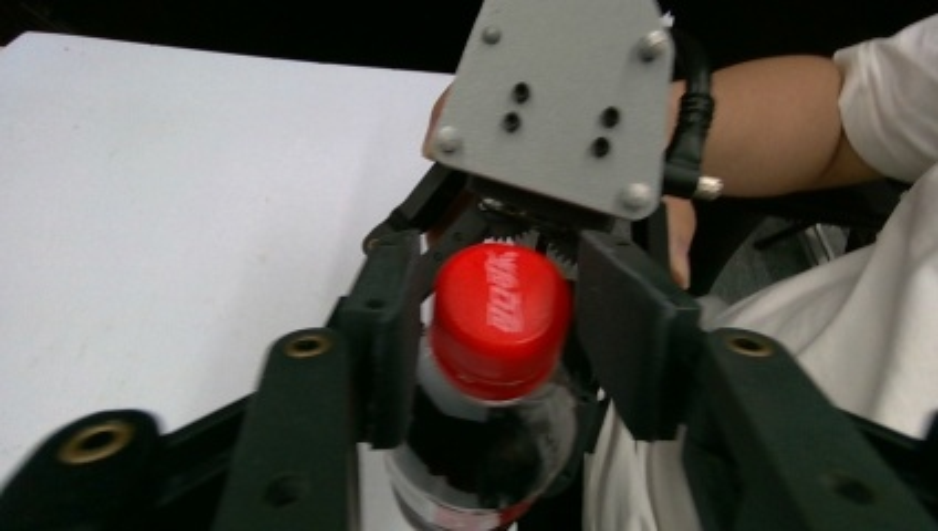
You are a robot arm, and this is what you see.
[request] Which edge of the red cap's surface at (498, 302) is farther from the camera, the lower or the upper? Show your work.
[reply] Normal (right, down, forward): [0.07, -0.58, -0.81]
Result: Upper
